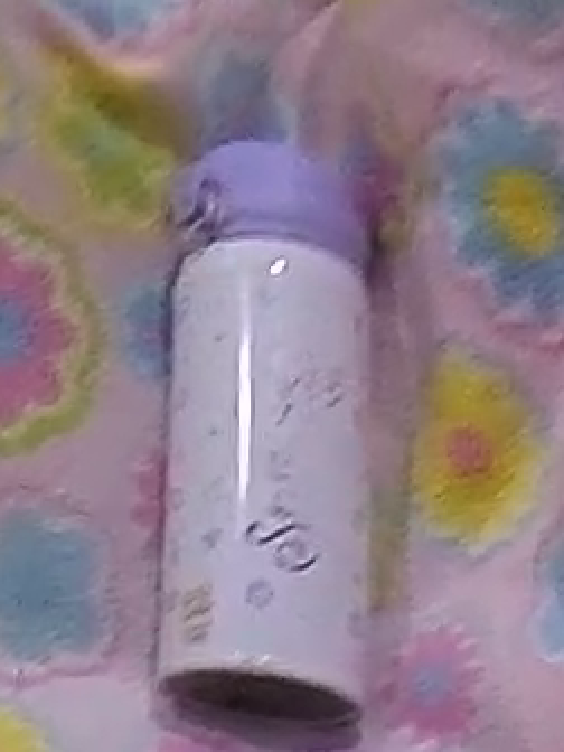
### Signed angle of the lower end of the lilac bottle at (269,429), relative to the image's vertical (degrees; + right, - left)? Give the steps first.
Ends: lower (255,726); upper (268,136)
Result: -1

